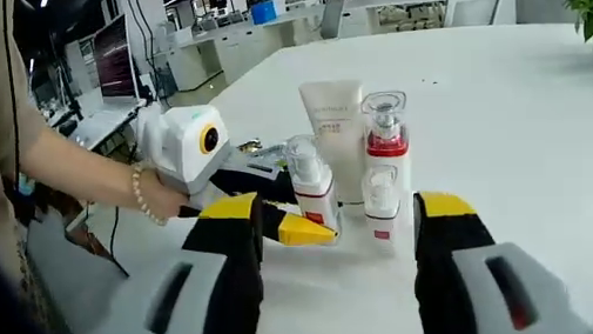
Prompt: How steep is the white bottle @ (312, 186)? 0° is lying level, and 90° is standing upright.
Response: 83 degrees

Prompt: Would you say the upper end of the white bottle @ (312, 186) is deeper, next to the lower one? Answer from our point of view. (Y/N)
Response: N

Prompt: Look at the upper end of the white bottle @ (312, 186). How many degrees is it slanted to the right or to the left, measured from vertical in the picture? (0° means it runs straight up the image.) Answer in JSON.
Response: {"direction": "left", "degrees": 20}

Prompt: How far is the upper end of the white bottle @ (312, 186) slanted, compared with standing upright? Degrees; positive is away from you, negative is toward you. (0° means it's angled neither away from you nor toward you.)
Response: 7

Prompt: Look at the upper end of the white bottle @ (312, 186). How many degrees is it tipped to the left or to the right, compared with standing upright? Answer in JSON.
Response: {"direction": "none", "degrees": 0}

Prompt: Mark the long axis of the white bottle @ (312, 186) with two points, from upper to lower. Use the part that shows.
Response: (295, 136) and (331, 234)

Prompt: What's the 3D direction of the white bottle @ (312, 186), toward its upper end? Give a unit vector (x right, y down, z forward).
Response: [-0.29, -0.80, -0.52]

